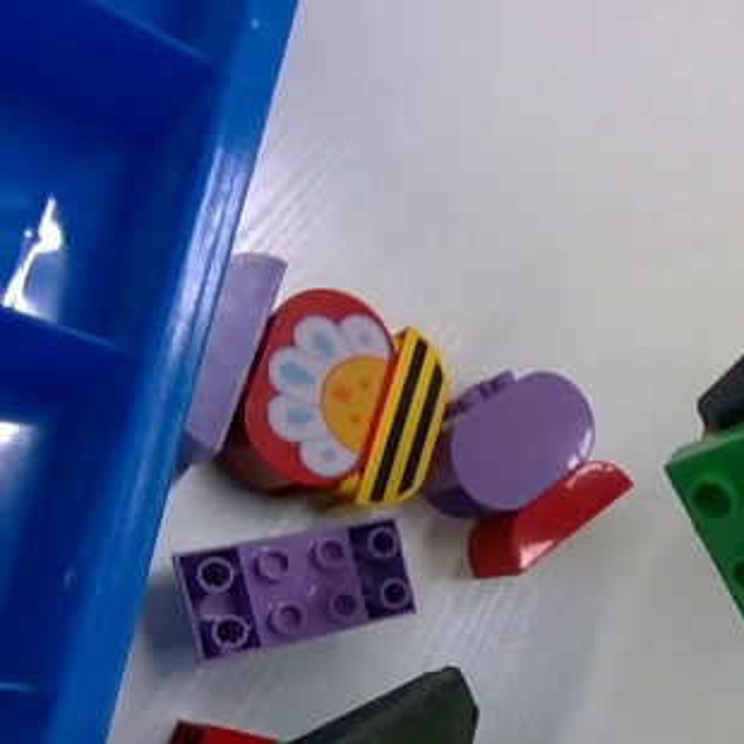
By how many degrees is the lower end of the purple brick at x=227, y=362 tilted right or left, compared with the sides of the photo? 18 deg left
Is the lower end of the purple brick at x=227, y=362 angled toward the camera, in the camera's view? yes
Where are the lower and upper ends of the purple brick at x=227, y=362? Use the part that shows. x=191, y=471 and x=264, y=253
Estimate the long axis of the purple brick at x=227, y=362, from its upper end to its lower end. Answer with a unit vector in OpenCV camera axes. (-0.28, 0.90, -0.33)
